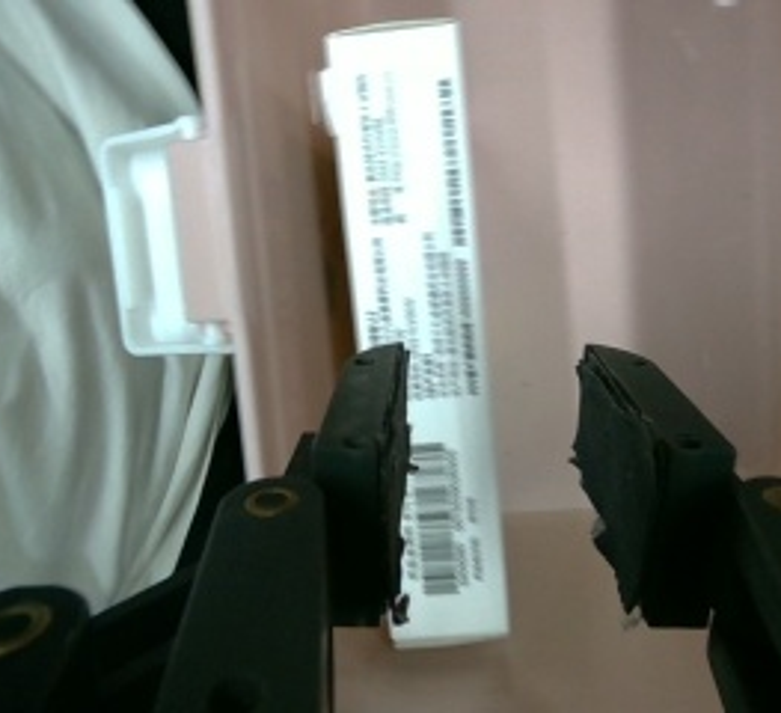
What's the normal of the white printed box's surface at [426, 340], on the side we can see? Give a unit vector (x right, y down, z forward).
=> [-0.11, 0.14, -0.98]
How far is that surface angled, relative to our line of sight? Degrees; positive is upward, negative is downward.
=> -7
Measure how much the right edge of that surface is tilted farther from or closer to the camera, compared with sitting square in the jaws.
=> Closer to the camera by 2 degrees.
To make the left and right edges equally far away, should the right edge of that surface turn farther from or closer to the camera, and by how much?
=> Turn it farther from the camera by 3 degrees.
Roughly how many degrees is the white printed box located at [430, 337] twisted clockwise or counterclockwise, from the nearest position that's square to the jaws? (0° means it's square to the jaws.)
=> Counterclockwise by 10 degrees.
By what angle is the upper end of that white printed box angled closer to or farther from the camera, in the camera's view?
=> Closer to the camera by 7 degrees.
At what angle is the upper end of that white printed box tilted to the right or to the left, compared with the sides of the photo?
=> To the left by 9 degrees.
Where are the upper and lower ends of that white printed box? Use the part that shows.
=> [380, 23] and [479, 641]
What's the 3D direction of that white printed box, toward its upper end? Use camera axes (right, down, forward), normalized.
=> [-0.17, -0.98, -0.12]
